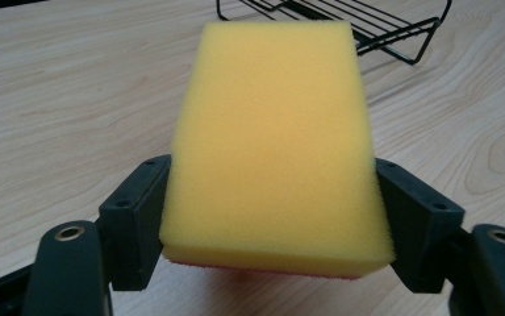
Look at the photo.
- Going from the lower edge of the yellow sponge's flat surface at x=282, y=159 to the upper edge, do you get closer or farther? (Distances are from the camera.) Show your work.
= Normal (right, down, forward): [-0.01, -0.49, -0.87]
Result: farther
